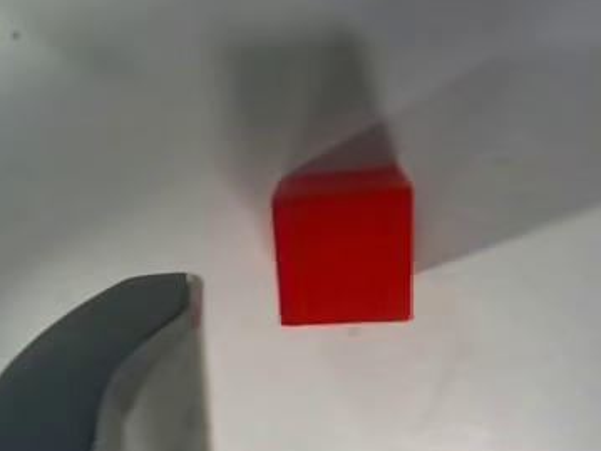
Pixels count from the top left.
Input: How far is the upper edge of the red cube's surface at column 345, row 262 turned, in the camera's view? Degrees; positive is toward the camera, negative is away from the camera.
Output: 15
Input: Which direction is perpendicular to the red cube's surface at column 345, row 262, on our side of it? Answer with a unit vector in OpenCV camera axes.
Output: (-0.03, 0.20, -0.98)
